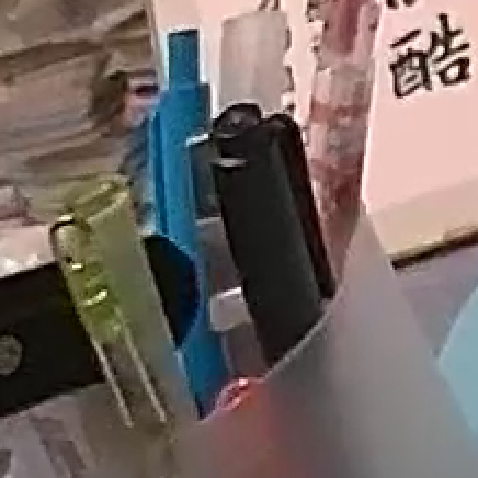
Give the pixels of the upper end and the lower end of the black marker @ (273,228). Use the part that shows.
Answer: (248,100) and (304,354)
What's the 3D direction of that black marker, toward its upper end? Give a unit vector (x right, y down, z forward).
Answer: x=-0.24, y=-0.79, z=-0.56
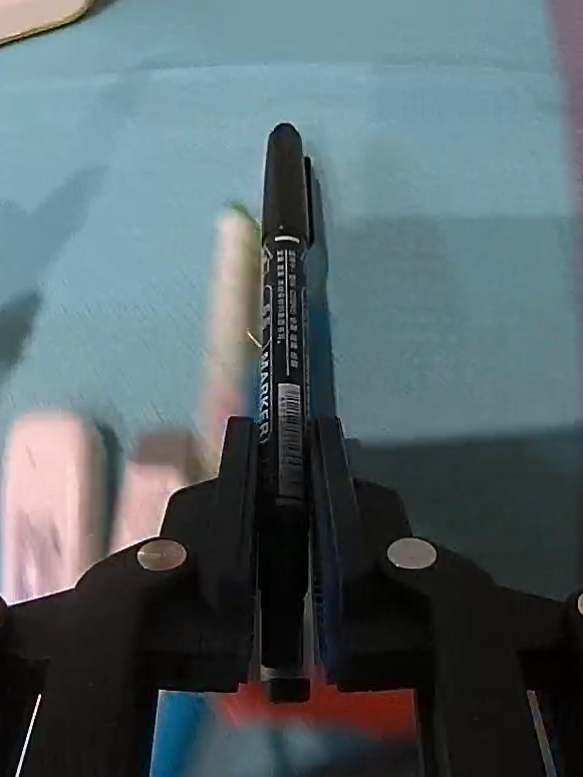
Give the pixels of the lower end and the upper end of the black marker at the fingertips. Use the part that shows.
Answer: (281,701) and (285,123)
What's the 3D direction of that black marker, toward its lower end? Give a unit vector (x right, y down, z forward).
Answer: x=0.00, y=0.91, z=-0.41
